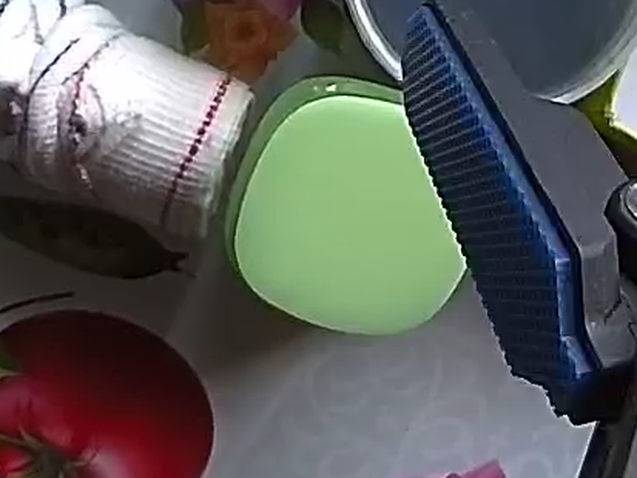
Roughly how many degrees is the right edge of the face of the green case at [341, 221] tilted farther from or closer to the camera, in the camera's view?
farther by 2 deg

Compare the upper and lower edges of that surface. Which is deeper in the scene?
lower

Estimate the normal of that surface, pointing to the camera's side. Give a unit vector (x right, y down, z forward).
x=0.01, y=0.17, z=-0.99

